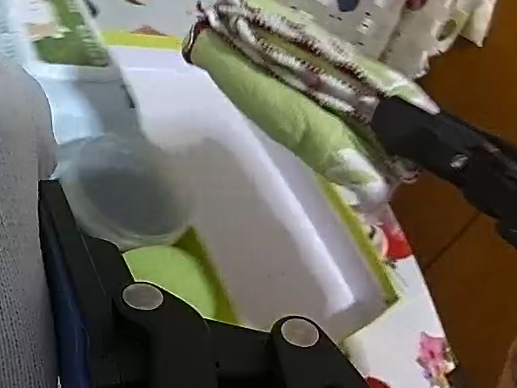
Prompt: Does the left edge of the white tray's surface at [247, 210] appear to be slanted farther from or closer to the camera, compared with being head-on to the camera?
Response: closer to the camera

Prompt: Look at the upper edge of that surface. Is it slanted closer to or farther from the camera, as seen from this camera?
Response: farther from the camera

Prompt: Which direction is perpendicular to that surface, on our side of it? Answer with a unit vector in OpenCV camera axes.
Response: (0.54, -0.63, -0.55)

